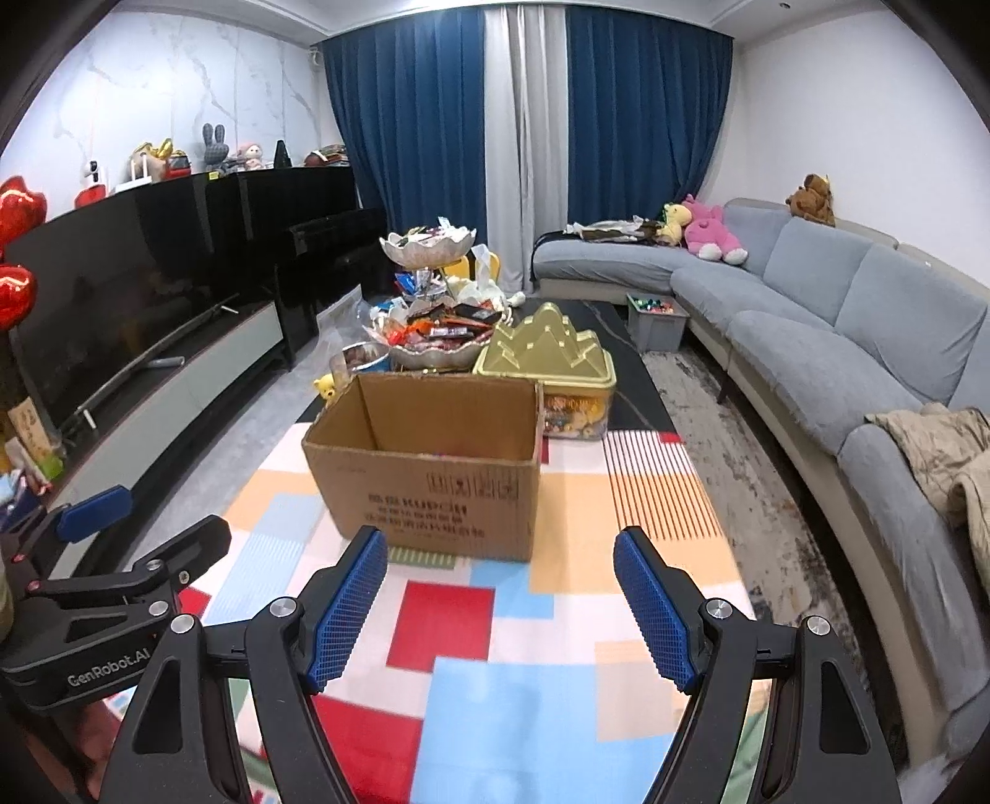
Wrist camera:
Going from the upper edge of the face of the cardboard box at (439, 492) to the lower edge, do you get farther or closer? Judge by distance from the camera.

Farther

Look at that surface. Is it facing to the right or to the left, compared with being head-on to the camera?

Left

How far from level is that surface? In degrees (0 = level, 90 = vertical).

89°

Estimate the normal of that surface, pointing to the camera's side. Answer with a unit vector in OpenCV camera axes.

(-0.16, 0.52, -0.84)

